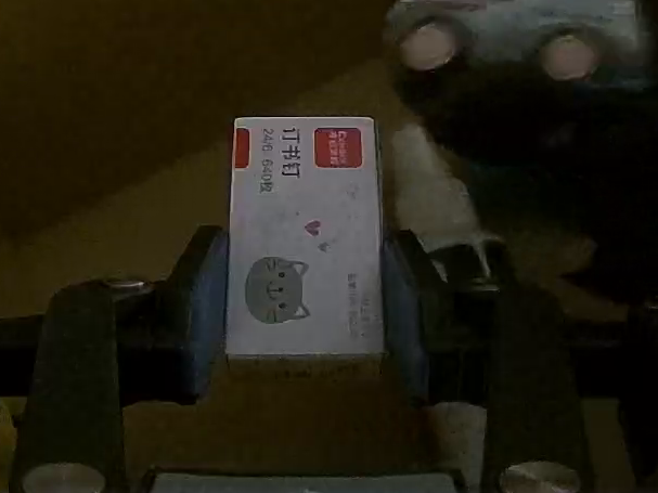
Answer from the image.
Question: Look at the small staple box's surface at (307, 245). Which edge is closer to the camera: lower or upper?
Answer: lower

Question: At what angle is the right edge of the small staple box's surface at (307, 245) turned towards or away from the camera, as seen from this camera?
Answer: 0°

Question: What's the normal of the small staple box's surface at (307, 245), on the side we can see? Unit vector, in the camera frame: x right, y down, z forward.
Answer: x=0.02, y=-0.42, z=-0.91

